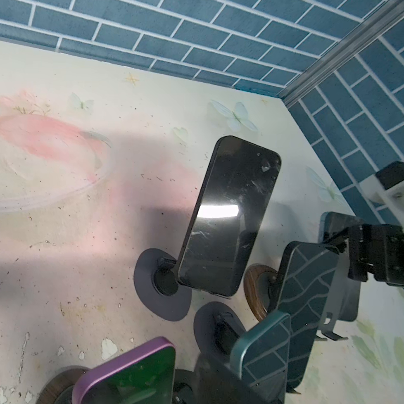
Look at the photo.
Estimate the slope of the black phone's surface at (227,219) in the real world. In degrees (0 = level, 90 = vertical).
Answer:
37 deg
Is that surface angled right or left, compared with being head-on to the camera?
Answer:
right
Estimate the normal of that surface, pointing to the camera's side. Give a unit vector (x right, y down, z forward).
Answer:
[0.52, 0.09, -0.85]
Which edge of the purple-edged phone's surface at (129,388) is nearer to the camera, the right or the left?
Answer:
the left edge
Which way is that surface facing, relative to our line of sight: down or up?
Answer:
down
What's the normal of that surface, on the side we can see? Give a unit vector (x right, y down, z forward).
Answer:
[0.79, 0.21, -0.58]
